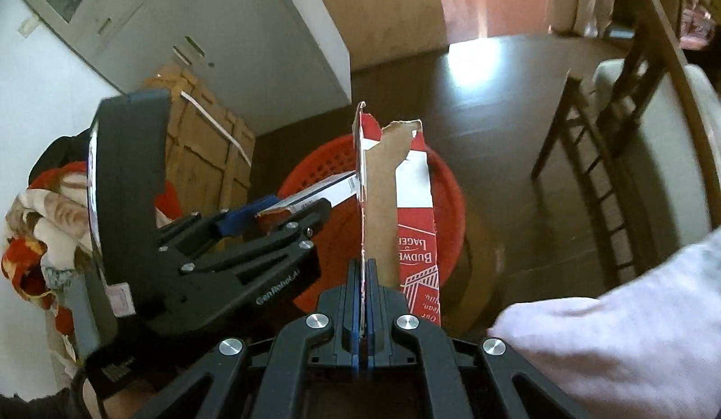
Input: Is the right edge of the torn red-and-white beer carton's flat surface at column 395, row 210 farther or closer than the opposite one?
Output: Farther.
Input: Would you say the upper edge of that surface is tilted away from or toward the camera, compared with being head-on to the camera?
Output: Away.
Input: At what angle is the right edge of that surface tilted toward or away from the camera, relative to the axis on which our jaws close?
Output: 6 degrees away.
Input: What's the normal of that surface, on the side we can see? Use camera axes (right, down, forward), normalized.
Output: x=0.11, y=-0.30, z=-0.95
